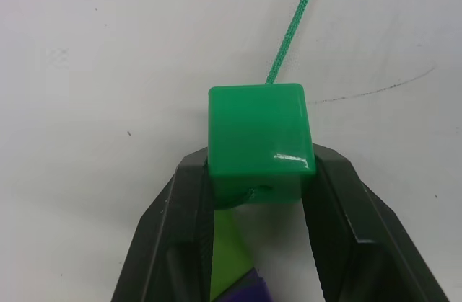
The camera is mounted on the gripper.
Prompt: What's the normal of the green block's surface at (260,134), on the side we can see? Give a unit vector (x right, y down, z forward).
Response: [-0.05, -0.29, -0.96]

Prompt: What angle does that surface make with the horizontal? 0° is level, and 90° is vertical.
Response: 13 degrees

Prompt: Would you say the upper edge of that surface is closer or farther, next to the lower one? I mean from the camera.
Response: Farther

